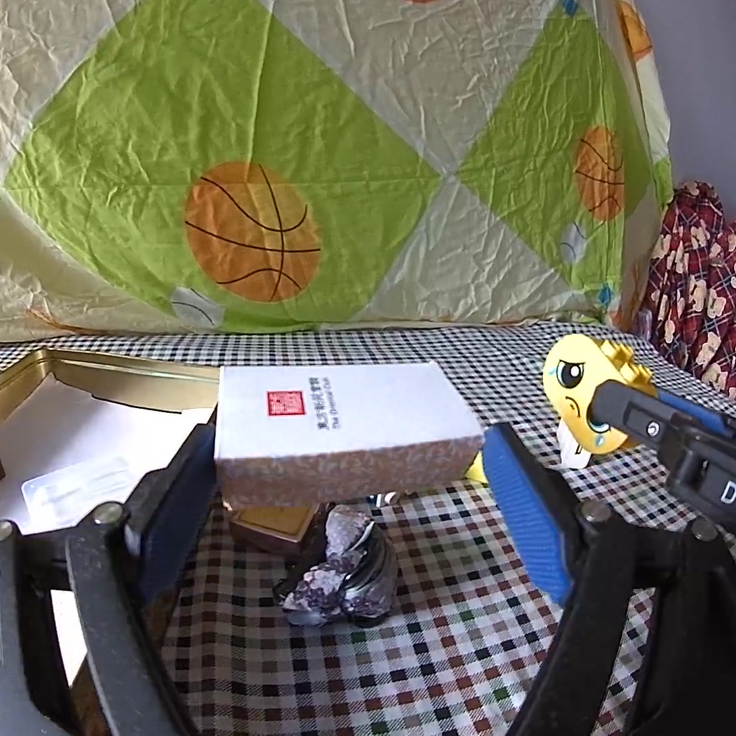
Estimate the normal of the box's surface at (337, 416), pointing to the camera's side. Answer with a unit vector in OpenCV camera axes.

(0.12, -0.81, -0.58)

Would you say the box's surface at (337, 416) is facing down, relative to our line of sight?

no

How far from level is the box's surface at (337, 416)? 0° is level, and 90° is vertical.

11 degrees

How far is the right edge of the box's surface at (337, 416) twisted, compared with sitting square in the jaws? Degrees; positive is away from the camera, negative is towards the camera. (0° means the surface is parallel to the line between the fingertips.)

5

